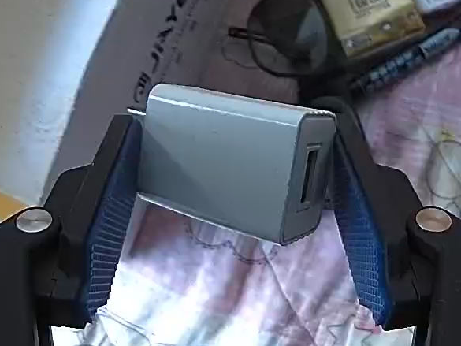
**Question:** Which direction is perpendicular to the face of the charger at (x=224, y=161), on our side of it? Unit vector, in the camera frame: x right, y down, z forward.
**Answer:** [-0.51, 0.13, -0.85]

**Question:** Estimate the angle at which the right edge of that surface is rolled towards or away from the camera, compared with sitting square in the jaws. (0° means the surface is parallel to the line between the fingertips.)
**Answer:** towards by 31 degrees

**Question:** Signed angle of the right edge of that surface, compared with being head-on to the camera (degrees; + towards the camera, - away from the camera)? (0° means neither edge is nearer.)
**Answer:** 31

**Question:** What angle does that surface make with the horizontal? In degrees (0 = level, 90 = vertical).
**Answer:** 22 degrees

